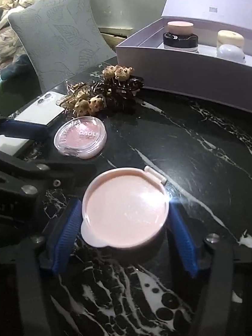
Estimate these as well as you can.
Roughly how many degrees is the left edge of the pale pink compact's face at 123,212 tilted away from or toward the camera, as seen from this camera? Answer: away by 6 deg
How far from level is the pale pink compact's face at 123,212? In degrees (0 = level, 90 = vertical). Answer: 3 deg
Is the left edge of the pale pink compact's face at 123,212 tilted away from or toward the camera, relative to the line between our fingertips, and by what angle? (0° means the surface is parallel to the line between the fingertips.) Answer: away by 6 deg
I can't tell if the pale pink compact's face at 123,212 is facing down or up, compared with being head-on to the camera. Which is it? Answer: up
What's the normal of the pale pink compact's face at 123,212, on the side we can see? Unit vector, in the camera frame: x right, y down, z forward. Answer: [-0.09, -0.57, -0.82]
